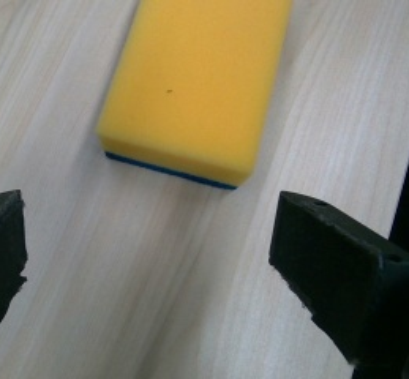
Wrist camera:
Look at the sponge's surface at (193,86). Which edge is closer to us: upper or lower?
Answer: The lower edge.
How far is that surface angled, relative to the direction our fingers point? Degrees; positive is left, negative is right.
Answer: 6
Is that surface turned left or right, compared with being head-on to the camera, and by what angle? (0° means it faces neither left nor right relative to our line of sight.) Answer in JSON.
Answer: {"direction": "right", "degrees": 7}
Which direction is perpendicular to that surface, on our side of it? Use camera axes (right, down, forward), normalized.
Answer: x=0.15, y=-0.24, z=-0.96
